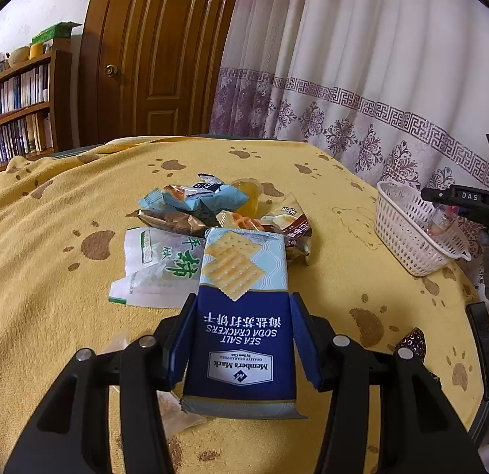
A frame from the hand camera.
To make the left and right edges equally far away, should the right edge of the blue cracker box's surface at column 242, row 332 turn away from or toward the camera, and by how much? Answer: turn it 3 degrees toward the camera
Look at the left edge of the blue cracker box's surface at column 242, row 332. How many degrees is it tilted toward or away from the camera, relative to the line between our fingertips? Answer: 2 degrees toward
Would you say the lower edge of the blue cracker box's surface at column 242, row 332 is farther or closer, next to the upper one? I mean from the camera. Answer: closer
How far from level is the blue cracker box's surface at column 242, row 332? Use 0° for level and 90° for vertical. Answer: 8 degrees
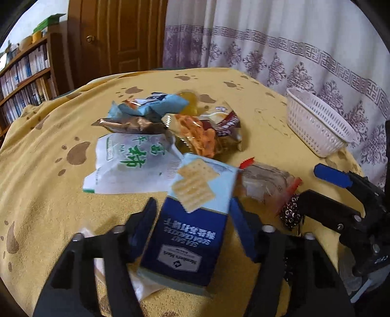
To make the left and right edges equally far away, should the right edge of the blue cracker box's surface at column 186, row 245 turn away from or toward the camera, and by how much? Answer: turn it 1 degree toward the camera
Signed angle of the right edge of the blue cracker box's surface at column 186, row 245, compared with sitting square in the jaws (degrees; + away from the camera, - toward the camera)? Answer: 3
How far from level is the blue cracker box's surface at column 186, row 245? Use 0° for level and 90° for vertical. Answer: 6 degrees
